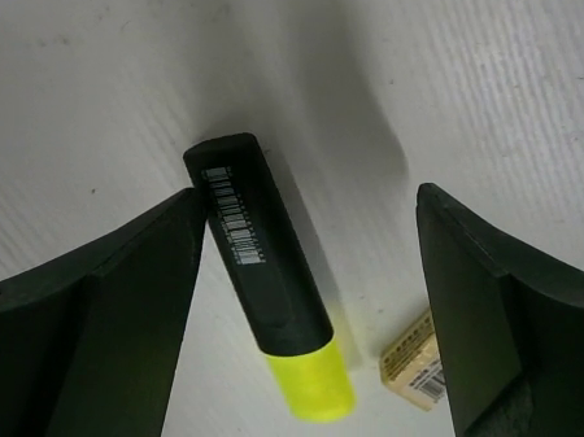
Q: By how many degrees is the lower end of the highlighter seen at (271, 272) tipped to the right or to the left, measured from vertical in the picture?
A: 22° to the right
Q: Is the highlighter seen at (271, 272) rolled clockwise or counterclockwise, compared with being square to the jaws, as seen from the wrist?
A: counterclockwise
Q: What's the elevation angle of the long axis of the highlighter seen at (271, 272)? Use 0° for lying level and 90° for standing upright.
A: 6°
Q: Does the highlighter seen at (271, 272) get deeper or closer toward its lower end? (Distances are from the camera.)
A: deeper
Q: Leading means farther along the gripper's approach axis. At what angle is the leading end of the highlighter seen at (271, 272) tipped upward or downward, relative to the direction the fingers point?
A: 55° upward
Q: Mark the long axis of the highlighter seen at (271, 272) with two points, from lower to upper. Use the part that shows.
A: (331, 423) and (217, 136)
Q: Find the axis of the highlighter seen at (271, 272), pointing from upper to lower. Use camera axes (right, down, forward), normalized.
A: [0.33, 0.87, 0.37]
